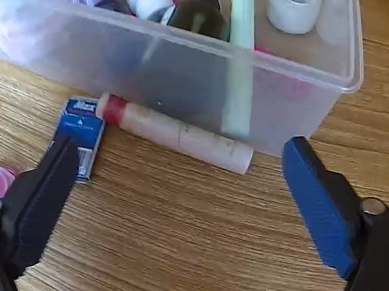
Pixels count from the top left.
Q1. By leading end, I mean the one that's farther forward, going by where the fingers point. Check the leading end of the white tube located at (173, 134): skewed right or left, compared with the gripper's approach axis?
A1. Left

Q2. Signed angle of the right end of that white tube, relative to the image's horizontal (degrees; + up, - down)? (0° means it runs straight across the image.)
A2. -22

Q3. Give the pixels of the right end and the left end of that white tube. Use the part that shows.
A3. (249, 163) and (98, 101)

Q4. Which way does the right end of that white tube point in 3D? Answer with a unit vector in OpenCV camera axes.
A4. x=0.92, y=0.38, z=-0.05

